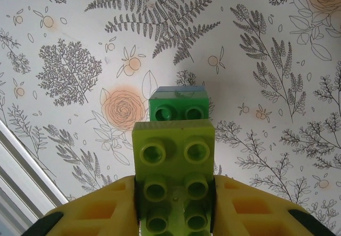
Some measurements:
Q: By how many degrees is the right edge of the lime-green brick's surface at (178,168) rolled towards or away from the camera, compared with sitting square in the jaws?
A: 2 degrees away from the camera
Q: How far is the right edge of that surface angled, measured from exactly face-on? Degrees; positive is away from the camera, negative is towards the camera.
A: 4
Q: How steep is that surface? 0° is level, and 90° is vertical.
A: 7 degrees
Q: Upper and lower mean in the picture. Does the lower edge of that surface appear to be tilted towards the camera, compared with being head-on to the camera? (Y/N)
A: N
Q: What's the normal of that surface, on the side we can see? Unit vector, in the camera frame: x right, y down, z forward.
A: (0.03, 0.27, -0.96)
